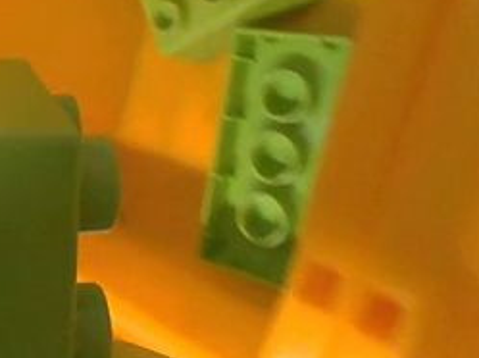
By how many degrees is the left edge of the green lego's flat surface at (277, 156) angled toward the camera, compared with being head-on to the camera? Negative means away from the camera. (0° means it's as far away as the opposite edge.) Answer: -31
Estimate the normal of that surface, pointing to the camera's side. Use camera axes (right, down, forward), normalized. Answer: x=-0.55, y=0.02, z=-0.83
